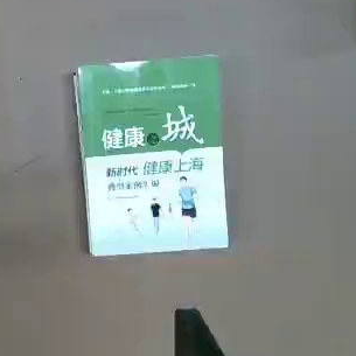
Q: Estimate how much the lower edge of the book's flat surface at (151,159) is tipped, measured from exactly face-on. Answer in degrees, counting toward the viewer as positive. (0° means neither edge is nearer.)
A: -6
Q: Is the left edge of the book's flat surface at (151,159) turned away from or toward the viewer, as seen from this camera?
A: Toward
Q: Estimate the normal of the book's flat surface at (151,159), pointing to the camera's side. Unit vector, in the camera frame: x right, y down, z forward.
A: [0.22, 0.15, -0.96]
